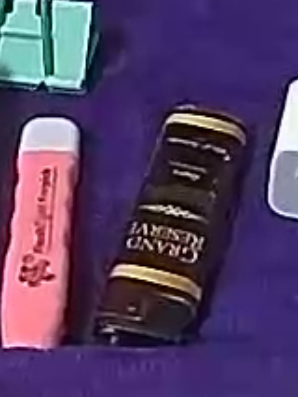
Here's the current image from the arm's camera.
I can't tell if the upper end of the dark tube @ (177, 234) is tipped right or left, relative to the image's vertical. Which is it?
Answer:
right
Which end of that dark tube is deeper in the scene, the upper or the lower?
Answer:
the upper end
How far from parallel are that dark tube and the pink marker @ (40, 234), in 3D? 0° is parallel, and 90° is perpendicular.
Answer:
17 degrees
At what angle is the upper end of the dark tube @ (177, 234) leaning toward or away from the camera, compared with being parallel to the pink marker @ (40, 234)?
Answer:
toward the camera by 1 degree
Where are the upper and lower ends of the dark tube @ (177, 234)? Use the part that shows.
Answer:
(223, 114) and (132, 355)
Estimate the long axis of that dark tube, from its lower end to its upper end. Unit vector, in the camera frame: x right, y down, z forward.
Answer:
[0.29, -0.72, 0.63]
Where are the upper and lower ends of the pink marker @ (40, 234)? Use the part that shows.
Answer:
(50, 118) and (31, 349)
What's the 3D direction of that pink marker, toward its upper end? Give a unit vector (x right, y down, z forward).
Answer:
[0.00, -0.76, 0.66]
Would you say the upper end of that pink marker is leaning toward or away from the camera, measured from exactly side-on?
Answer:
away from the camera
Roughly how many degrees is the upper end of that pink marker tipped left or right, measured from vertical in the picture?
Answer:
right by 5 degrees
